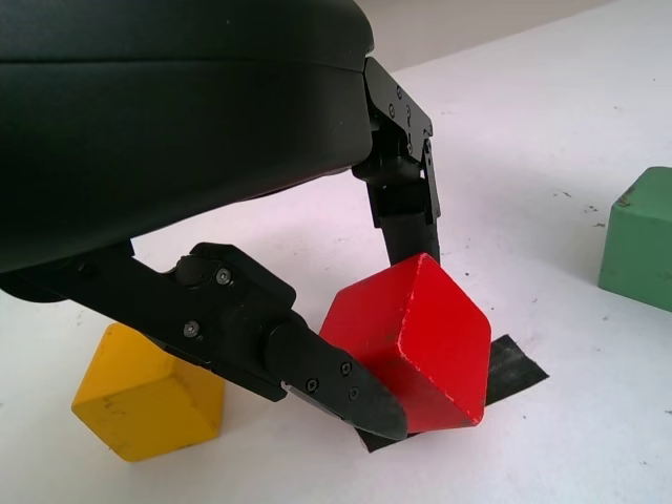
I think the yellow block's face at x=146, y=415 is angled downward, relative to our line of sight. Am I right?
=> Yes.
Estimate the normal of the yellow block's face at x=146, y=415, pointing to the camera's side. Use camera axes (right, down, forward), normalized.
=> x=0.14, y=0.51, z=-0.85
